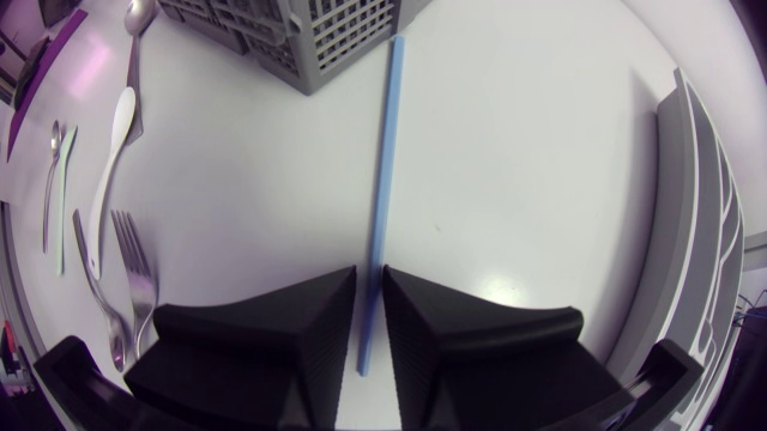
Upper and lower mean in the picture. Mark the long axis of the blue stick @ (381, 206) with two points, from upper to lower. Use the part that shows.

(398, 36) and (362, 375)

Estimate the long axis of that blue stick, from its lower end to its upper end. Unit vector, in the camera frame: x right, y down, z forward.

[0.11, -0.98, 0.16]

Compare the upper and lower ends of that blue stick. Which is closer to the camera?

lower

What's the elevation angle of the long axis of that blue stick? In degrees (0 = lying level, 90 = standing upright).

0 degrees

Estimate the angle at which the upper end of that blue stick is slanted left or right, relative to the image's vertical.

6 degrees right

